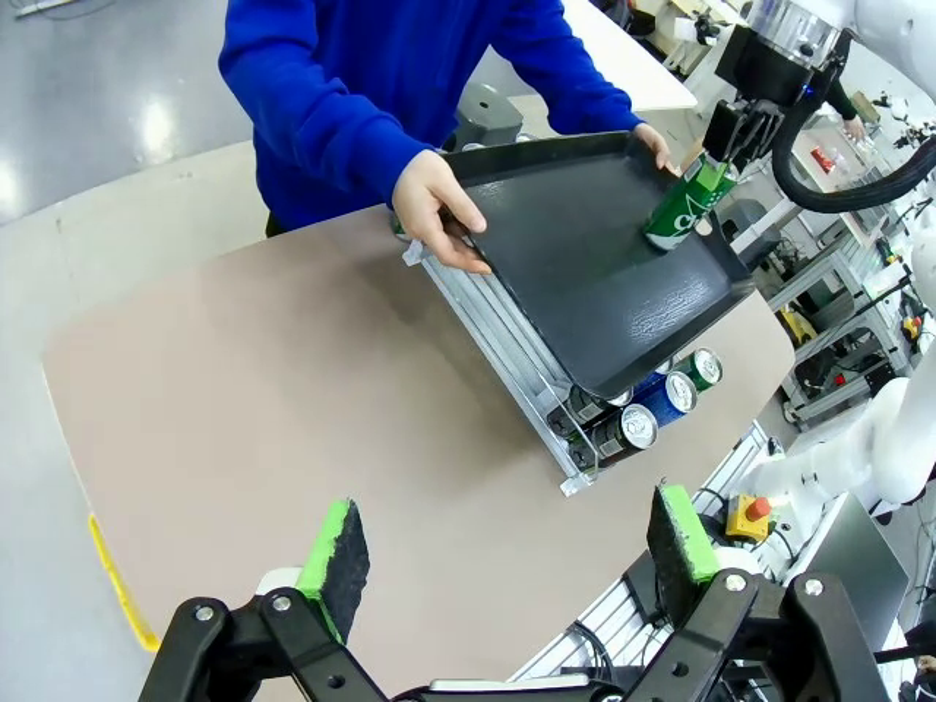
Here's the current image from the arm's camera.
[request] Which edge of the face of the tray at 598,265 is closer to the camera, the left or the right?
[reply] Left.
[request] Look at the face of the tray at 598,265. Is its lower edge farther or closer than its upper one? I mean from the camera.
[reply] Closer.
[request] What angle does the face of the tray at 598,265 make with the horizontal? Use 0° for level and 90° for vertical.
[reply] 1°.
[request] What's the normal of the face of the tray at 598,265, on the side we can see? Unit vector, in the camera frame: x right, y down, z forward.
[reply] (0.38, -0.40, -0.83)
